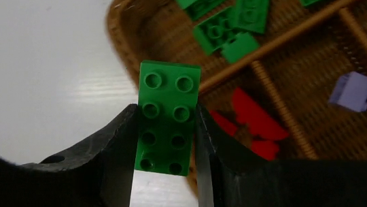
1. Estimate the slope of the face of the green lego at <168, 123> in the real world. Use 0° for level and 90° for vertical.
19 degrees.
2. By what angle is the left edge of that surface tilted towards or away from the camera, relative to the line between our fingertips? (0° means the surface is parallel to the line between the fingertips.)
0 degrees.
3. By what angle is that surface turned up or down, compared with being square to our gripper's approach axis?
Up by 40 degrees.
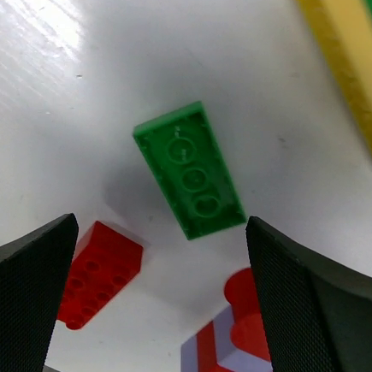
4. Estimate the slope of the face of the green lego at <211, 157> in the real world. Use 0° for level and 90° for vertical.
3 degrees.
